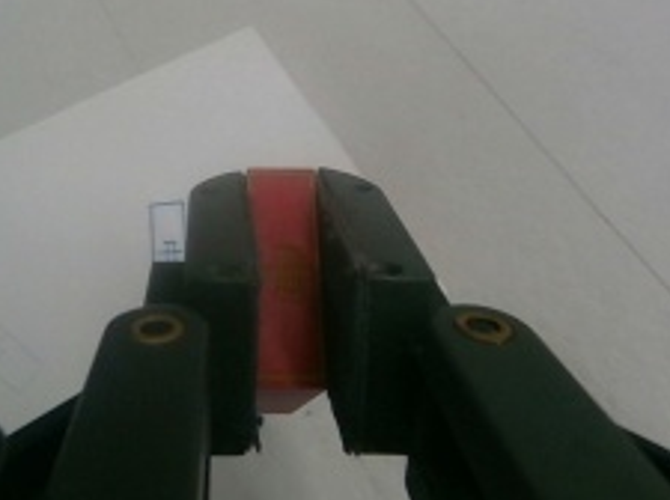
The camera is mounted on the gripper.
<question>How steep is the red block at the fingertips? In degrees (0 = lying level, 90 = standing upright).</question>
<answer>3°</answer>
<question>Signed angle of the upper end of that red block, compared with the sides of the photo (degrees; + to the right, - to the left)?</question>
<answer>-3</answer>
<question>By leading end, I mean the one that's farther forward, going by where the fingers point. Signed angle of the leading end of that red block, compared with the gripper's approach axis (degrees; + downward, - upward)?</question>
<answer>-43</answer>
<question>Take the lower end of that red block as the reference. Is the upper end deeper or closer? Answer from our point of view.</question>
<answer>deeper</answer>
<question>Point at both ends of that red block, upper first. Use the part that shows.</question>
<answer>(282,170) and (296,412)</answer>
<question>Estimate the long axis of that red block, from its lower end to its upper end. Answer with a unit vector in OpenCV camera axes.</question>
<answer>[-0.08, -0.91, 0.42]</answer>
